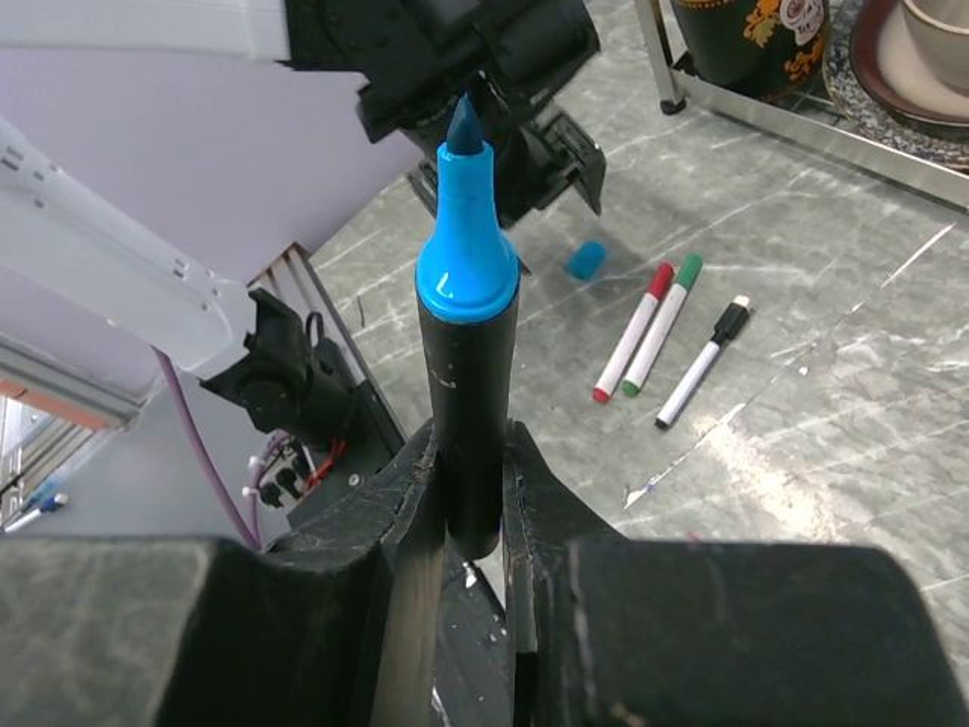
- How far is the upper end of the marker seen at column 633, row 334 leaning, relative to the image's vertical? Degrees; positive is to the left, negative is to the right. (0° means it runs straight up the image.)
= -28
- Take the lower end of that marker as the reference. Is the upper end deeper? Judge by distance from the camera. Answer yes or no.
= yes
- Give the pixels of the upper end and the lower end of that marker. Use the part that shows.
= column 670, row 264 and column 597, row 401
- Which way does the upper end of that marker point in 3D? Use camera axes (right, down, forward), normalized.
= [0.50, -0.84, 0.21]
